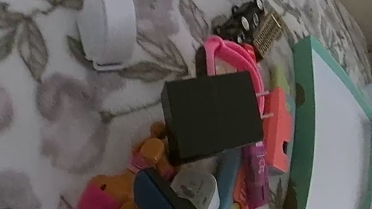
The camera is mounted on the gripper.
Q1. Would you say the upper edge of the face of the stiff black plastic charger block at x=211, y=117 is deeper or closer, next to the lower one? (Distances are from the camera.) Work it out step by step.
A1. Normal (right, down, forward): x=0.28, y=-0.24, z=-0.93
Result: Deeper

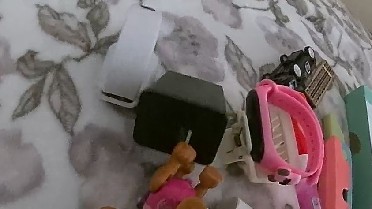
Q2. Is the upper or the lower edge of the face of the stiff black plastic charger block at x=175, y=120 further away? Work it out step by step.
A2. Normal (right, down, forward): x=-0.07, y=0.28, z=-0.96
Result: Lower

